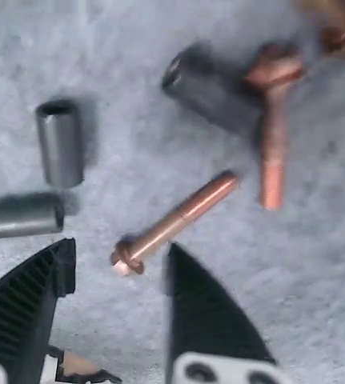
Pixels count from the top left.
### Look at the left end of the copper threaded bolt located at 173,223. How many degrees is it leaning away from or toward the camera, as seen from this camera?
away from the camera by 18 degrees

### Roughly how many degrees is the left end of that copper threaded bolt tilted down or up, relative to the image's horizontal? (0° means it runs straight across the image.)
down by 39 degrees

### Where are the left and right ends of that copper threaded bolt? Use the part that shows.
115,270 and 234,174

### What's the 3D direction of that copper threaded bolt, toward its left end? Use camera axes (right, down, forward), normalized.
(-0.74, 0.63, 0.24)

